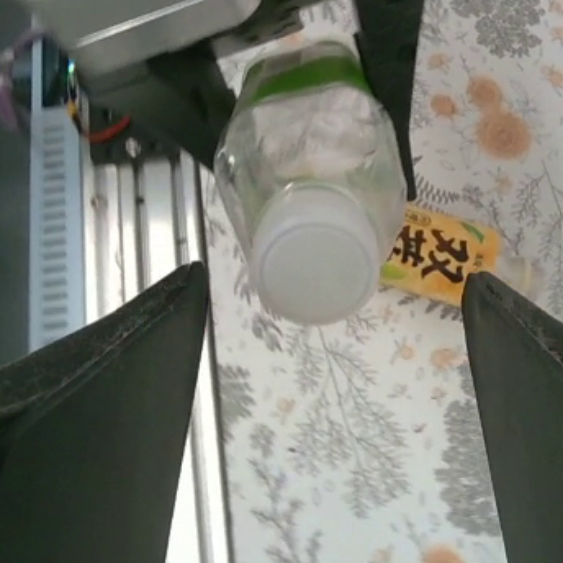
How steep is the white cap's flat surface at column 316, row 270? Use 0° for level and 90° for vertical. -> 42 deg
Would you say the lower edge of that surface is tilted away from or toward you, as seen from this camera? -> away
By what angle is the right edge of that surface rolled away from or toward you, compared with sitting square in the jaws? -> away by 3 deg
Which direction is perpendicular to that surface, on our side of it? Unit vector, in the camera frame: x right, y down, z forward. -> [-0.03, 0.47, -0.88]
